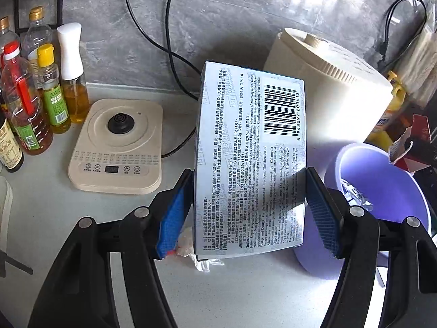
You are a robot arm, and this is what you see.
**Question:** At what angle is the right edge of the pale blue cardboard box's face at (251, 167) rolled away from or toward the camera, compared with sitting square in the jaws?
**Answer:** Away by 18°

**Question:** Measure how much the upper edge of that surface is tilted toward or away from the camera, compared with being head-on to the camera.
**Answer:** Toward by 2°

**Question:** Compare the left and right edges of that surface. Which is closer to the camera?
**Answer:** Left

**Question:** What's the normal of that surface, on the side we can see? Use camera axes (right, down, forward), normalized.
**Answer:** [0.19, 0.02, -0.98]

